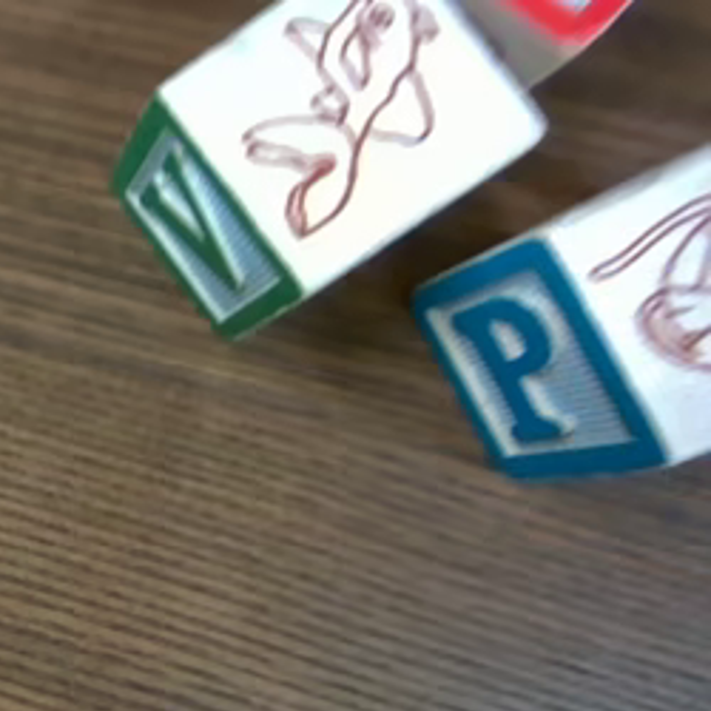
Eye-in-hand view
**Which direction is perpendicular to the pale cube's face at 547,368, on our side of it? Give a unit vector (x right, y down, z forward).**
(-0.79, 0.43, -0.43)

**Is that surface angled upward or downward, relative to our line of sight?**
down

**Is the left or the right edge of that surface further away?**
left

